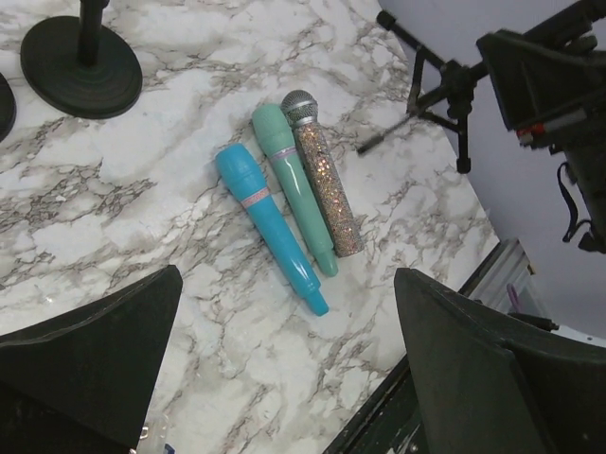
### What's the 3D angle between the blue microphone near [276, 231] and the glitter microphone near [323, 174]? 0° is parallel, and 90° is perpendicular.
13 degrees

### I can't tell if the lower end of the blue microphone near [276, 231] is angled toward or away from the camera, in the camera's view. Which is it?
away

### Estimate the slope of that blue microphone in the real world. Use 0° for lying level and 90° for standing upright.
5 degrees

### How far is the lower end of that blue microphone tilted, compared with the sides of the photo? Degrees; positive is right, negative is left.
30

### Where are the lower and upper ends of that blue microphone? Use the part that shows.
[324, 314] and [227, 147]

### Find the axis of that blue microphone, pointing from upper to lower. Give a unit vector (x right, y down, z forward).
(0.48, 0.85, 0.19)

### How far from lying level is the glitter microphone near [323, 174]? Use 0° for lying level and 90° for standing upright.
3 degrees

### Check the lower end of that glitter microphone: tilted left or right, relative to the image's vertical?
right

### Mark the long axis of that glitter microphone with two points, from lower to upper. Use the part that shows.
[352, 254] and [292, 91]

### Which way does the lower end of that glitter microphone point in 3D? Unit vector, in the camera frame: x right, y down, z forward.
(0.35, 0.94, 0.04)

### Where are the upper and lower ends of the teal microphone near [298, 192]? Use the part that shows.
[262, 105] and [333, 276]

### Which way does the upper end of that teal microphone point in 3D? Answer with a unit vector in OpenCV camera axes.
(-0.38, -0.92, -0.10)

